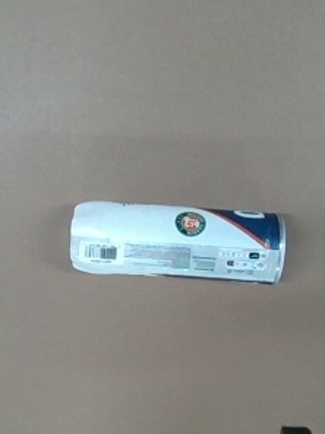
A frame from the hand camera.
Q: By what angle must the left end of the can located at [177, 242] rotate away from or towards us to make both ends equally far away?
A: turn it 3 degrees away from us
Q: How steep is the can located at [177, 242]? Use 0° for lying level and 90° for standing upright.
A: 0 degrees
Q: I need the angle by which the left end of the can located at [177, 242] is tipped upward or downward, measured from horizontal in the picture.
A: 5 degrees up
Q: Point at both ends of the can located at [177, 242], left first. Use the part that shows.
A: [70, 233] and [285, 251]
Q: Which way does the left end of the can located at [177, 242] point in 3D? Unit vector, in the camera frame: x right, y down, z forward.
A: (-1.00, -0.08, -0.02)
